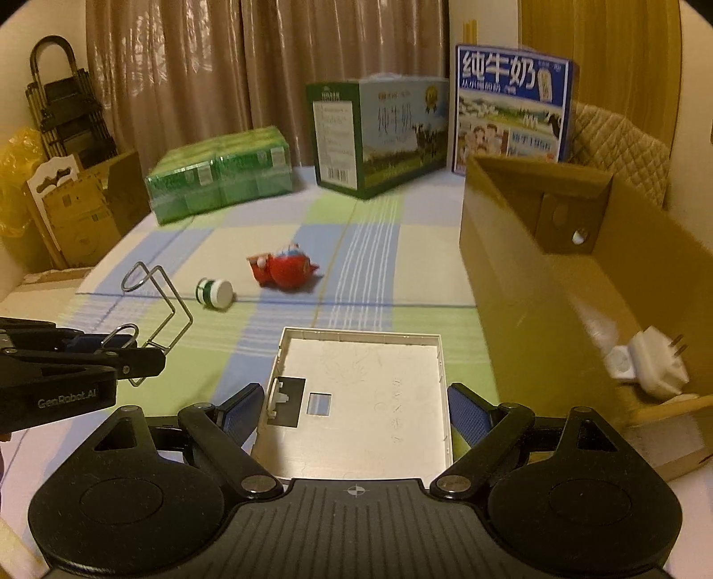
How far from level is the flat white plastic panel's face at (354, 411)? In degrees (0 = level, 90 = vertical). 6°
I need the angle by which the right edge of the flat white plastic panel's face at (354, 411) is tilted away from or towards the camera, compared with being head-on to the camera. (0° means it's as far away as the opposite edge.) Towards by 1°
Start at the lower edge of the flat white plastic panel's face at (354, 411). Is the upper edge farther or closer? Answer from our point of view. Farther
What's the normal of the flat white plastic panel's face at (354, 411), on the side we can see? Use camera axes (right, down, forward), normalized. [-0.01, -0.71, -0.70]
